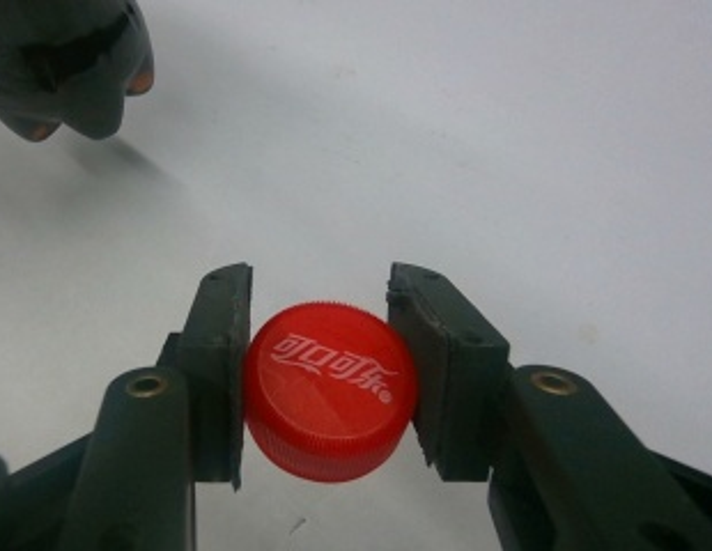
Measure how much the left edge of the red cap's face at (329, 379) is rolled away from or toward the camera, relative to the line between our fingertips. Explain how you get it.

Normal (right, down, forward): x=0.20, y=-0.59, z=-0.78
Line between the fingertips: x=0.99, y=0.01, z=0.17
Result: toward by 3°

